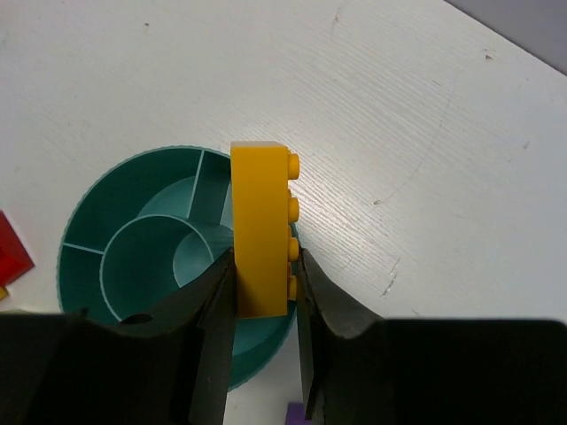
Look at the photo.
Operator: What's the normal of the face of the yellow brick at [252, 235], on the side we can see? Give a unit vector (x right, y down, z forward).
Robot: (0.13, 0.21, -0.97)
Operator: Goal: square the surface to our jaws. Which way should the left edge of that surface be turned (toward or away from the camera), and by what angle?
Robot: turn it away from the camera by 8°
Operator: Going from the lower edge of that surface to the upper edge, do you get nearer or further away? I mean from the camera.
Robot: nearer
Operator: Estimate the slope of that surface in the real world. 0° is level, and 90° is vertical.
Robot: 21°
